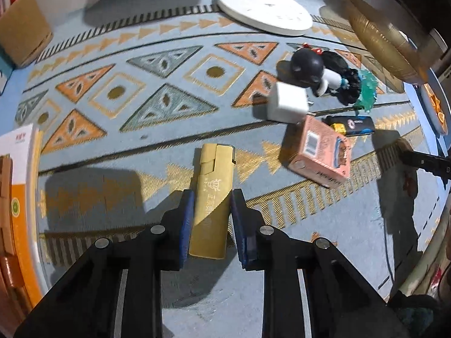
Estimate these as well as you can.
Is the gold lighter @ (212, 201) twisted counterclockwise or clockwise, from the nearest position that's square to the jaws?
Clockwise.
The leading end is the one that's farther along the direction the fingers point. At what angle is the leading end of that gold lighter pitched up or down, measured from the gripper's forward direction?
Up by 51°.
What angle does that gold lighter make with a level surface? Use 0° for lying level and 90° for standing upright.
3°.
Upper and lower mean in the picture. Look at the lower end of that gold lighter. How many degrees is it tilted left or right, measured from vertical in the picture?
Left by 7°.
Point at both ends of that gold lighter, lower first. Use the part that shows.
(205, 258) and (218, 143)
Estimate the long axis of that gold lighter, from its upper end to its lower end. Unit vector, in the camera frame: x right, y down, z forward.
[-0.09, 0.95, -0.30]
